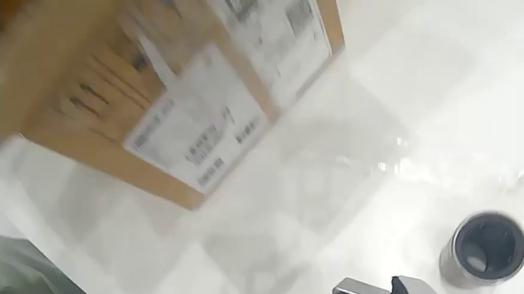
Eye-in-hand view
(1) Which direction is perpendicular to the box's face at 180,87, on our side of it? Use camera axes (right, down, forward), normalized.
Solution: x=0.61, y=0.53, z=-0.58
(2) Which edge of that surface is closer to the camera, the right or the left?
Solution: the left edge
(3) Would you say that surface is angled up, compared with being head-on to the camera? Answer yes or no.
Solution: no
